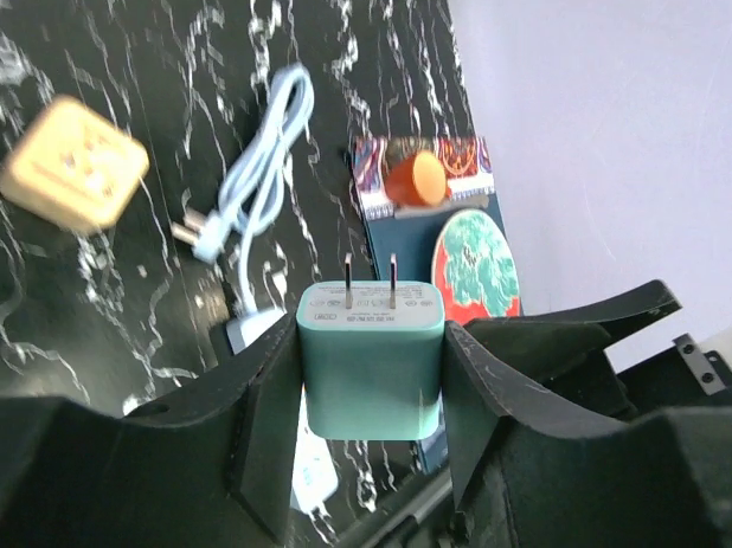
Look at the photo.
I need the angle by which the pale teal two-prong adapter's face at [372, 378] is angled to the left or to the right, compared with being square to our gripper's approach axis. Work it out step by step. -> Normal (right, down, forward): (-0.03, 0.48, -0.88)
Fingers: (0.03, -0.77, 0.64)
Result: 0°
